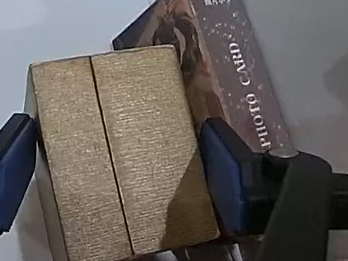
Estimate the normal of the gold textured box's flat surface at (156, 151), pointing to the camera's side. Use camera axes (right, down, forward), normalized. [0.25, -0.15, -0.96]
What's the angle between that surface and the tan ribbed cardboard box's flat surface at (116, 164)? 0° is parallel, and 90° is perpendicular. 1 degree.
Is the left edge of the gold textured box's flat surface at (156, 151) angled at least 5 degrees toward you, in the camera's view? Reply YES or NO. YES
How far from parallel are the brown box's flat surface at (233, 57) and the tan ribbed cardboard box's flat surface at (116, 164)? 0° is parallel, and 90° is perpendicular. 15 degrees.
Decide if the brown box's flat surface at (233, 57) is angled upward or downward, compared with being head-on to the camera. Up.
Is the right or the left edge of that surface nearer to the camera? Left.
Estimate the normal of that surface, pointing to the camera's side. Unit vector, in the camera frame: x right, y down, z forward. [0.44, -0.26, -0.86]
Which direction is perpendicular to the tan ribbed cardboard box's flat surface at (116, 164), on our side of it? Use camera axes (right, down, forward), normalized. [0.24, -0.15, -0.96]
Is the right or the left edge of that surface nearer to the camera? Left.
